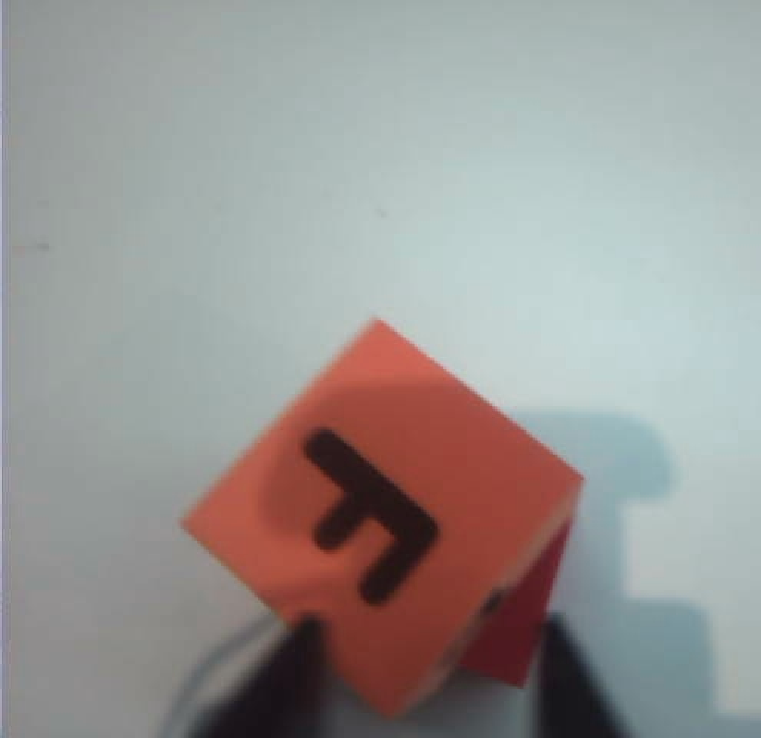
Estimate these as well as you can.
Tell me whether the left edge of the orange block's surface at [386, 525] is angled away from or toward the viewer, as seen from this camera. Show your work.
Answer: Normal (right, down, forward): (-0.23, -0.31, -0.92)
Result: Away from the viewer
